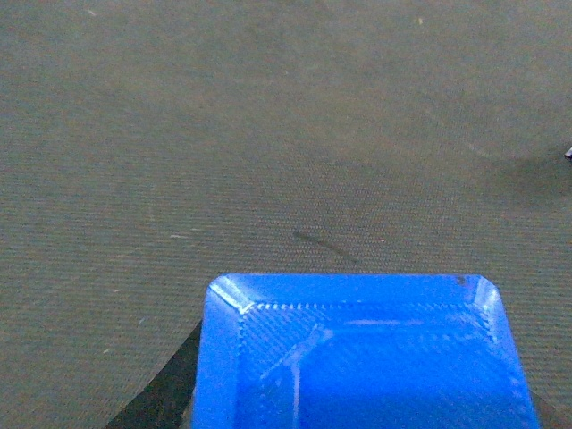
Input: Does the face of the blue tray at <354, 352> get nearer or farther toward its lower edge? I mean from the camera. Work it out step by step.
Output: Normal (right, down, forward): (0.00, -0.57, -0.82)
Result: Nearer.
